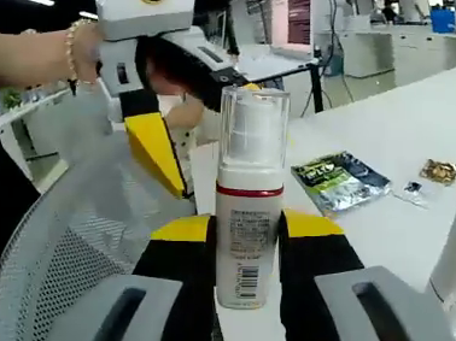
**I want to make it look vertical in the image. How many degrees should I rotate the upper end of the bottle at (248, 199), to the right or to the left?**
turn it 4° left

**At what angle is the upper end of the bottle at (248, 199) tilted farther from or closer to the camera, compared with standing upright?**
10° farther

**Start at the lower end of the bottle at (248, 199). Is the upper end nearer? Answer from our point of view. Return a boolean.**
true

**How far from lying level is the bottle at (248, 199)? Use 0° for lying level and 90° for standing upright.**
71°

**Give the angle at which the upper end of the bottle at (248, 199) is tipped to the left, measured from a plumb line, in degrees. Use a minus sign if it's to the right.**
-17

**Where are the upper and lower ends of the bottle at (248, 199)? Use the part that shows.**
(256, 89) and (240, 308)

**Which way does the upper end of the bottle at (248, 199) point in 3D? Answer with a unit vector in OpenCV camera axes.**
[0.05, -0.94, -0.33]

